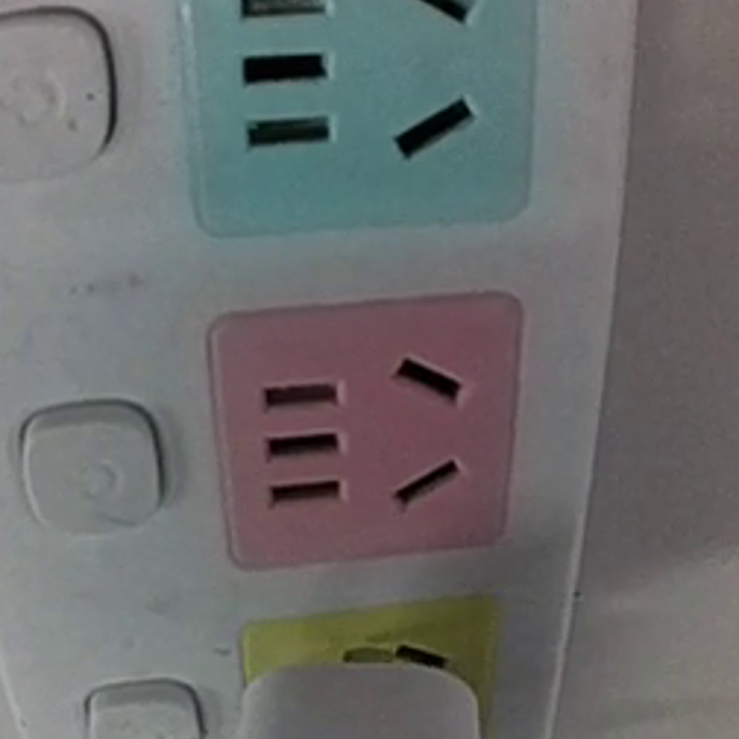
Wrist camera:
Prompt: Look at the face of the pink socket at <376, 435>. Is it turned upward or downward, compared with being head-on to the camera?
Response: Down.

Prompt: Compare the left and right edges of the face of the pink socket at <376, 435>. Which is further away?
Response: Right.

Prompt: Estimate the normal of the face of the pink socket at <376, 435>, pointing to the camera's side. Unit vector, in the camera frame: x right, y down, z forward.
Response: (0.18, 0.46, -0.87)

